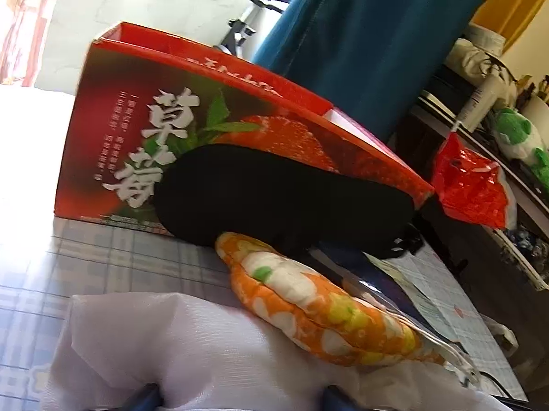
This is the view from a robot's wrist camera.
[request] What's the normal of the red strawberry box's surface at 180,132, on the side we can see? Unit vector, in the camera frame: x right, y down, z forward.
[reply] [0.29, 0.56, -0.78]
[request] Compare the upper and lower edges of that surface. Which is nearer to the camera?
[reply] upper
